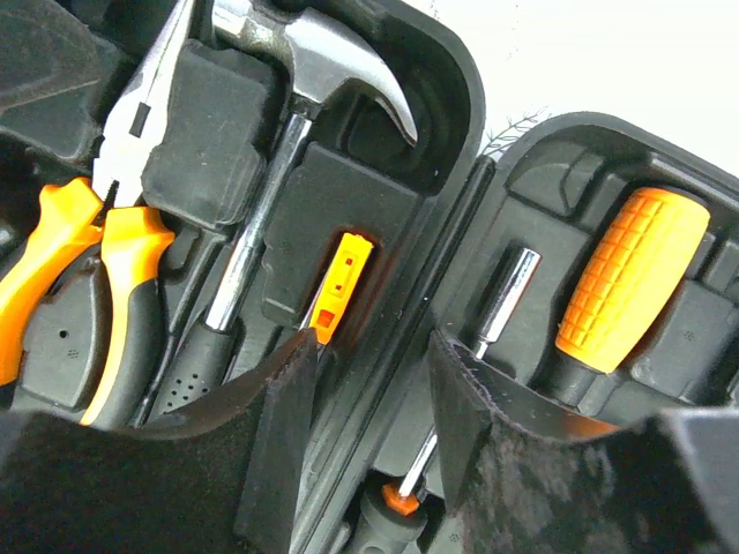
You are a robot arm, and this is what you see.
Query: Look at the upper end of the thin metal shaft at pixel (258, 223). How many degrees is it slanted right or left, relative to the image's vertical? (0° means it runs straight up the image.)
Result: Right by 22 degrees
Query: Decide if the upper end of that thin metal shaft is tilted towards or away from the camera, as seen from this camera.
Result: Towards
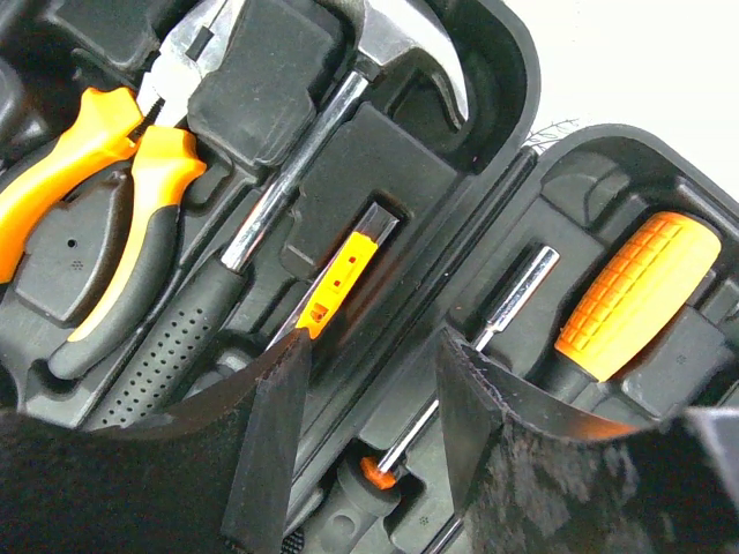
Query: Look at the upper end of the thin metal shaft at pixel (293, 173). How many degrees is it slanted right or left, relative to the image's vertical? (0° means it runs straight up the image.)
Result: Right by 34 degrees
